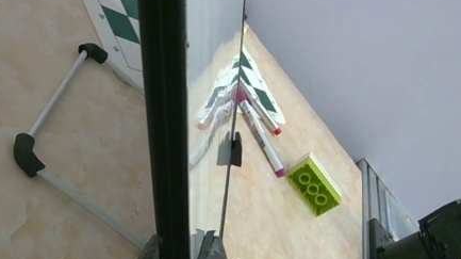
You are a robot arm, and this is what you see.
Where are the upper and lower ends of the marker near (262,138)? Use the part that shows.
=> (241,99) and (282,176)
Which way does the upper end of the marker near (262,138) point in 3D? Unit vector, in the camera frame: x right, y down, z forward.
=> [-0.43, -0.83, 0.36]
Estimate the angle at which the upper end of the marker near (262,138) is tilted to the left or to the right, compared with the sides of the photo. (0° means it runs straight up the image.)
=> To the left by 28 degrees
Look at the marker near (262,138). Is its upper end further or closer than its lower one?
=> Further
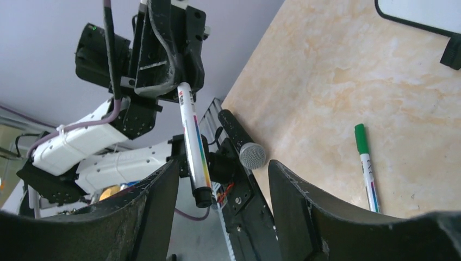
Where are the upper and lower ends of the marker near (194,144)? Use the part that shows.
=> (182,82) and (206,207)
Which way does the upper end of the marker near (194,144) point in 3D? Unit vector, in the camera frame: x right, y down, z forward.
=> [-0.24, -0.78, 0.58]
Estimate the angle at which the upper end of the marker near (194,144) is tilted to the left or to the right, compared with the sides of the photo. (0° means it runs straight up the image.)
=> To the left by 11 degrees
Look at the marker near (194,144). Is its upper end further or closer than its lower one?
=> Further
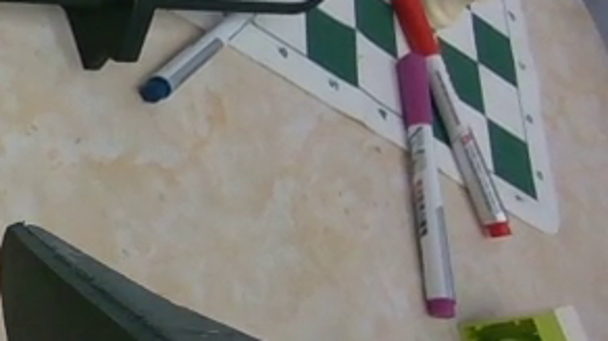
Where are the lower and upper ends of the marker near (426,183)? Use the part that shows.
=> (441,317) and (410,53)
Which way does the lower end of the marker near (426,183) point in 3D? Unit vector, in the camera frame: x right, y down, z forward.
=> [0.03, 0.89, -0.45]
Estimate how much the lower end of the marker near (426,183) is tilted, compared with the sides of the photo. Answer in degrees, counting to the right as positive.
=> 7
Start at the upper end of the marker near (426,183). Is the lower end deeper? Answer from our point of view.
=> No
